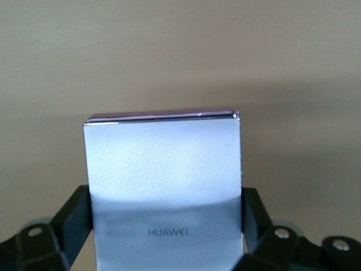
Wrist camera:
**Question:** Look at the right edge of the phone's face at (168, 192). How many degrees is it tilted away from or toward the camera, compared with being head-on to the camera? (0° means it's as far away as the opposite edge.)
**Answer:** 4° toward the camera

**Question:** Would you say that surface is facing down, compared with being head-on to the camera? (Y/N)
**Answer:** Y

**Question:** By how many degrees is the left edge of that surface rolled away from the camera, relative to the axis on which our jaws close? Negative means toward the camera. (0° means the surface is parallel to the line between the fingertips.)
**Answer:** 0

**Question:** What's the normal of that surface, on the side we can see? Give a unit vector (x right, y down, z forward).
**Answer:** [-0.03, 0.21, -0.98]

